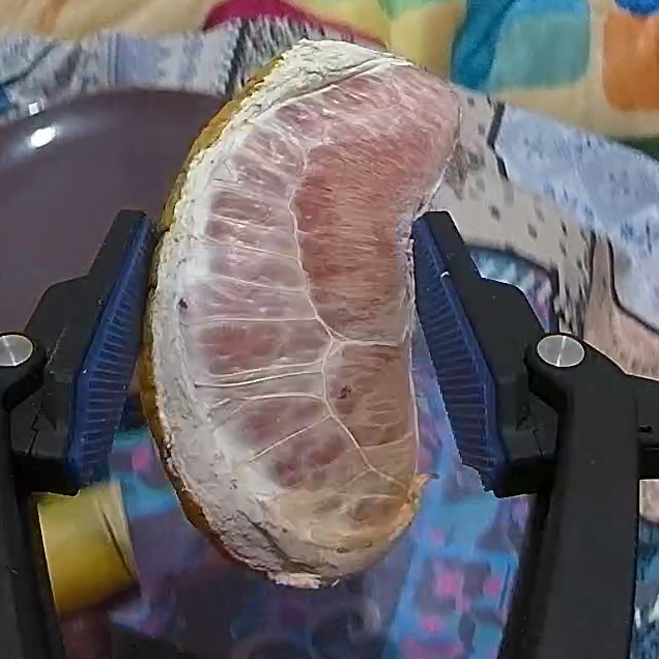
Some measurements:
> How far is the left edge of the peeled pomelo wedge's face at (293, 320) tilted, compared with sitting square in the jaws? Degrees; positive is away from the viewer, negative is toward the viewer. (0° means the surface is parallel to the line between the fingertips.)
-16
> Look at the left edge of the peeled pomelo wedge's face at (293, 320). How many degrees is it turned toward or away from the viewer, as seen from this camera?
18 degrees toward the viewer
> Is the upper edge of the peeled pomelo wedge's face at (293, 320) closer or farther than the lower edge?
Farther
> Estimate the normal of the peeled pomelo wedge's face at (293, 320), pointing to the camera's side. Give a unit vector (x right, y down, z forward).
x=0.34, y=-0.23, z=-0.91
